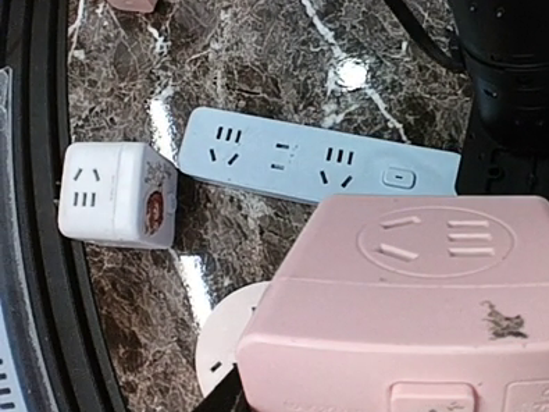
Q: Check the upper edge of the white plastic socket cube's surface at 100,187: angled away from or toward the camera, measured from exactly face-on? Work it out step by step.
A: Normal (right, down, forward): [-0.18, -0.18, -0.97]
Result: away from the camera
